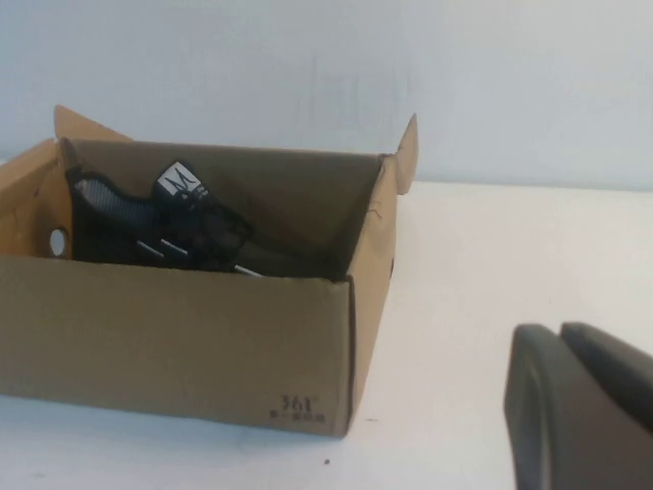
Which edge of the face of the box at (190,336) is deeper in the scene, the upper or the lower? lower
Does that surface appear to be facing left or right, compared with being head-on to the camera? left
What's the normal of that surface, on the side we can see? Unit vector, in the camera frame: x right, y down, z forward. [-0.22, 0.51, -0.83]
